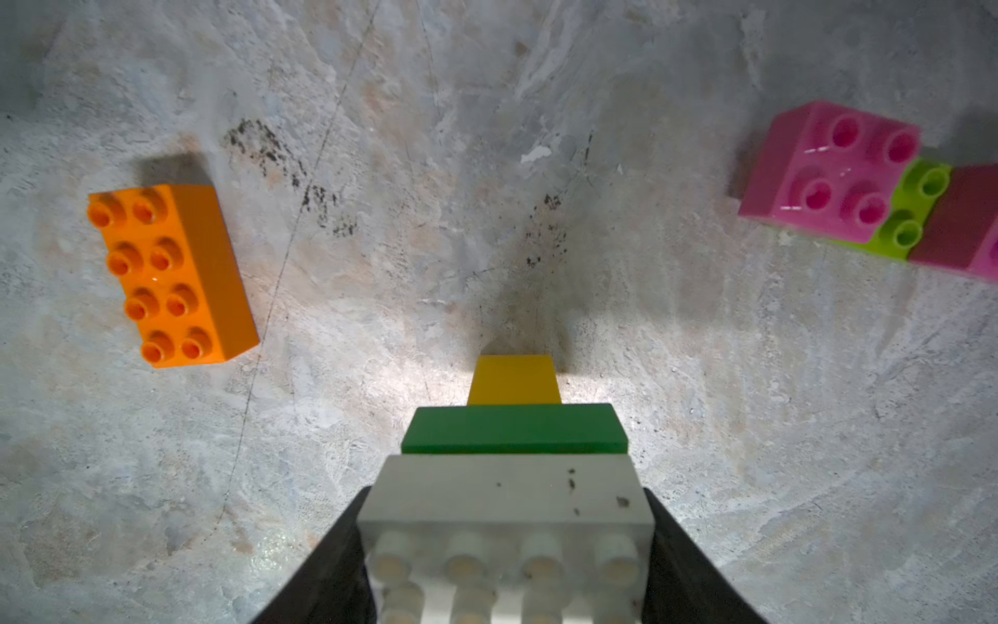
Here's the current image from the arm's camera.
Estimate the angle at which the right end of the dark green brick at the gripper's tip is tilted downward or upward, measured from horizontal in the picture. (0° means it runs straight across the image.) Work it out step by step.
Ends: right <626, 430>; left <402, 430>
Result: 0°
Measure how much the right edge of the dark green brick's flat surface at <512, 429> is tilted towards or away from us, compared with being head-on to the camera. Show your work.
Normal (right, down, forward): (-0.03, -0.92, -0.39)
Result: 2° towards us
